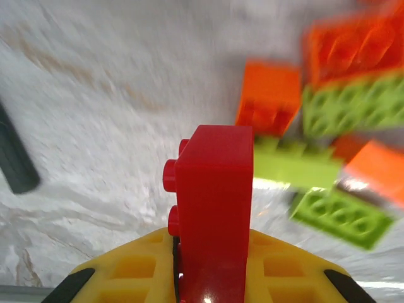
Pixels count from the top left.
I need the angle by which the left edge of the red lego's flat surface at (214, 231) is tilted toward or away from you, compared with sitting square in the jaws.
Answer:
Away from me by 7°
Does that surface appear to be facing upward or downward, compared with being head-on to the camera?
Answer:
Downward
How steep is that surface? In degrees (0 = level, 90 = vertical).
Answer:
4°
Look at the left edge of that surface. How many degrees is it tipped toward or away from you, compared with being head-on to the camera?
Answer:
Away from me by 7°
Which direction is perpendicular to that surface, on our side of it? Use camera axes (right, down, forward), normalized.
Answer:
x=-0.14, y=0.37, z=-0.92
